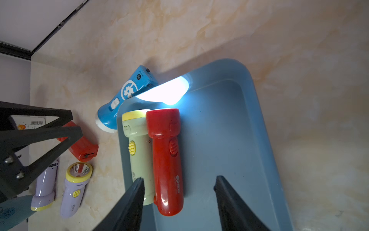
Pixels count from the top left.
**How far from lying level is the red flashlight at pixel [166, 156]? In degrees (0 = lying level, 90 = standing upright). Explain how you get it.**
Ends: lower [171, 215]; upper [162, 109]
Axis, upper to lower (right, down, forward): (0.09, 1.00, 0.02)
Up: (-0.44, -0.02, -0.90)
Result: 5 degrees

